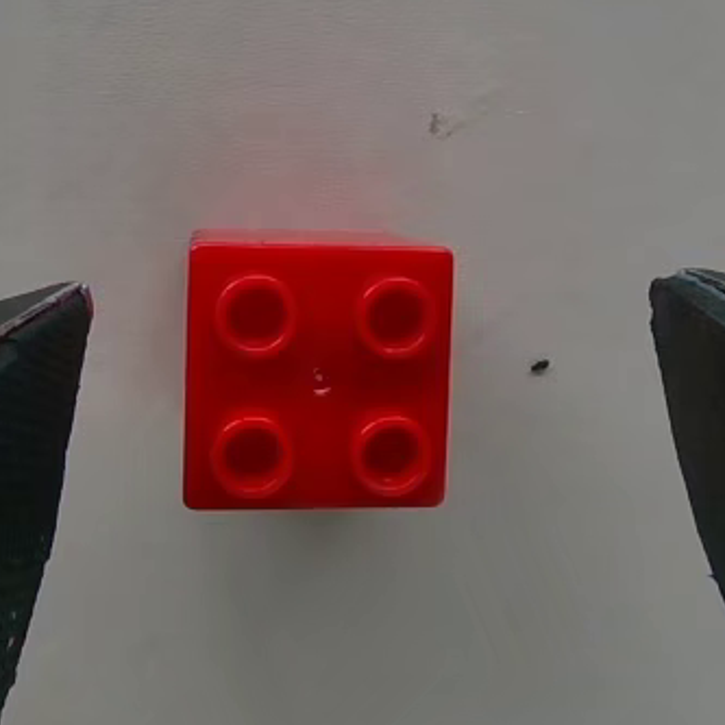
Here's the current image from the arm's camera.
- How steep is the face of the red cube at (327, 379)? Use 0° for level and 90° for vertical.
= 9 degrees.
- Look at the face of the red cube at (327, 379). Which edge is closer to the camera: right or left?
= The left edge.
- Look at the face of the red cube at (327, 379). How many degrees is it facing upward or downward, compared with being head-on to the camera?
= 6 degrees downward.
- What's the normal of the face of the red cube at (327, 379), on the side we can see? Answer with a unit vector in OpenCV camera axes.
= (0.21, 0.08, -0.97)
